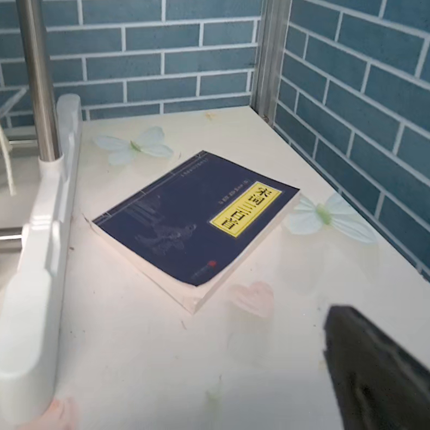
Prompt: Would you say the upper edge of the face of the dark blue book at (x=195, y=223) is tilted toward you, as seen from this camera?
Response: no

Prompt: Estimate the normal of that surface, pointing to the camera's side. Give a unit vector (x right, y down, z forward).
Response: [0.06, -0.79, -0.61]

